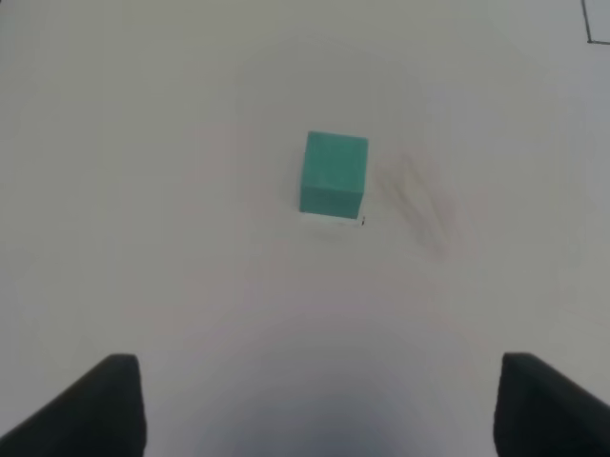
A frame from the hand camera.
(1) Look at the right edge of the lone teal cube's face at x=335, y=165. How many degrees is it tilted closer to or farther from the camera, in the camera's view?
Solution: farther from the camera by 3°
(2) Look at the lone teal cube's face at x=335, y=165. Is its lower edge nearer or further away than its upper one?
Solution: nearer
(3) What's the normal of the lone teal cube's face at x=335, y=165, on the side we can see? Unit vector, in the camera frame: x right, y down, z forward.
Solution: (0.00, -0.38, -0.92)
